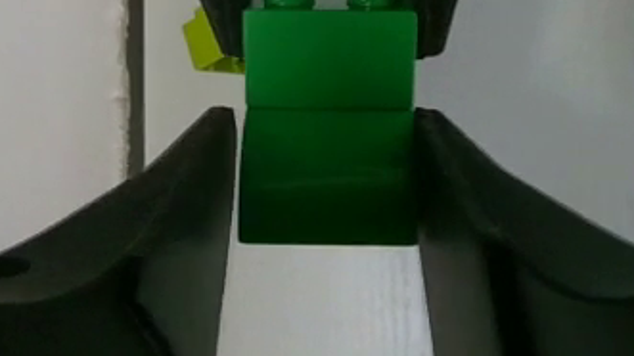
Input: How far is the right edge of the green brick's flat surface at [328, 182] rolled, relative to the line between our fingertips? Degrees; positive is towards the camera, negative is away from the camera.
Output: 1
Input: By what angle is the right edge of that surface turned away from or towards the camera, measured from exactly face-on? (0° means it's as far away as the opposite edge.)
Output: Towards by 2 degrees
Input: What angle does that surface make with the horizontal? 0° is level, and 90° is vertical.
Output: 28 degrees
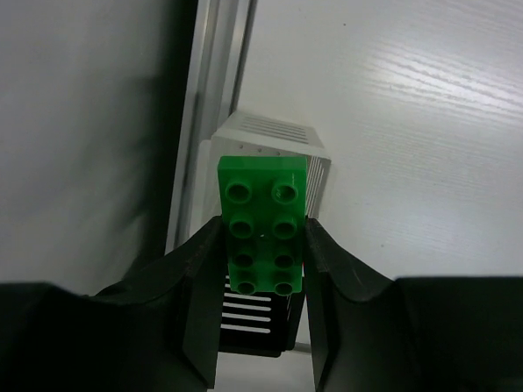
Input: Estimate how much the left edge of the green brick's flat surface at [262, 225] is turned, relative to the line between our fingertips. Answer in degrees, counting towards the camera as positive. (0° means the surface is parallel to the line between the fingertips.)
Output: -1
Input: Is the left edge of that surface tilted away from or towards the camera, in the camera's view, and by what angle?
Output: Away by 4 degrees
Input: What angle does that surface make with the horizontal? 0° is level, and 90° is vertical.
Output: 10 degrees
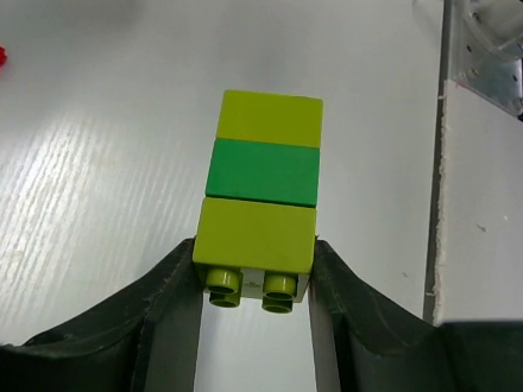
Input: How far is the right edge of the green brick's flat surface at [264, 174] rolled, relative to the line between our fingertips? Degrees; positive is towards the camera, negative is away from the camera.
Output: -3
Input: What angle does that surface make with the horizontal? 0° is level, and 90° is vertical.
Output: 26 degrees
